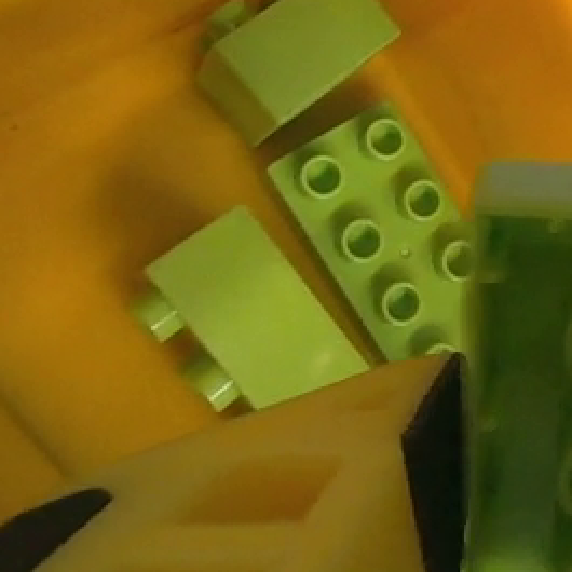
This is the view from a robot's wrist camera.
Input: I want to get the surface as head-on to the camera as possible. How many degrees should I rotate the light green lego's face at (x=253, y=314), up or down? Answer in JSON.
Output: {"turn": "up", "degrees": 2}
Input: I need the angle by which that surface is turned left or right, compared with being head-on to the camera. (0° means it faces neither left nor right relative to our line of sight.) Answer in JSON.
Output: {"direction": "right", "degrees": 6}
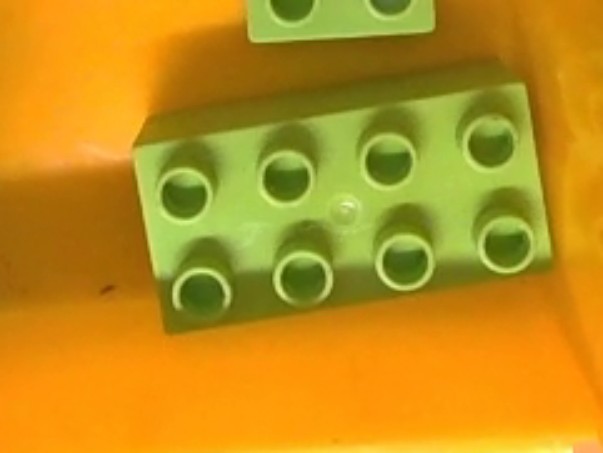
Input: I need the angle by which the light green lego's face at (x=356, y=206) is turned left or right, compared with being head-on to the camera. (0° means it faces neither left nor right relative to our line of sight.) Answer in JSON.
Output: {"direction": "right", "degrees": 5}
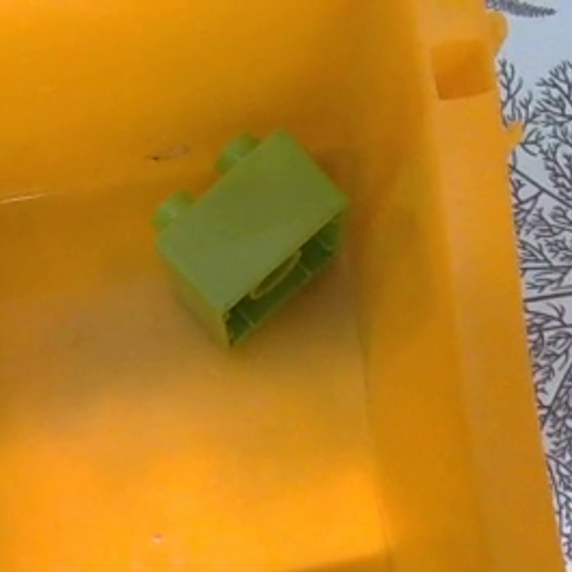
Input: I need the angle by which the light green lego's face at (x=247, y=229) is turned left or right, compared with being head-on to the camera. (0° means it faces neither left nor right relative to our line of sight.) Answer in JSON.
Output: {"direction": "left", "degrees": 2}
